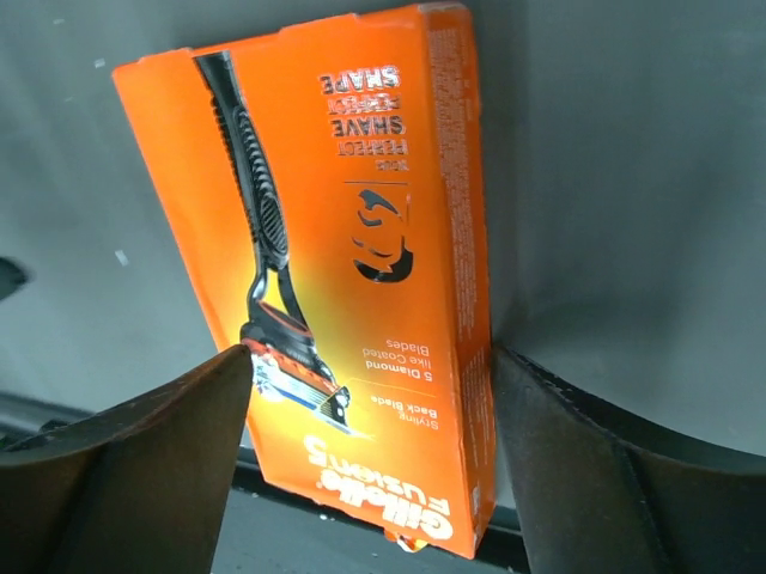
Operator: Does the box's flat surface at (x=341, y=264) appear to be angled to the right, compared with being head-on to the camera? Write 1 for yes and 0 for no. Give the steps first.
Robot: Normal (right, down, forward): (-0.47, 0.46, -0.75)
Result: 0
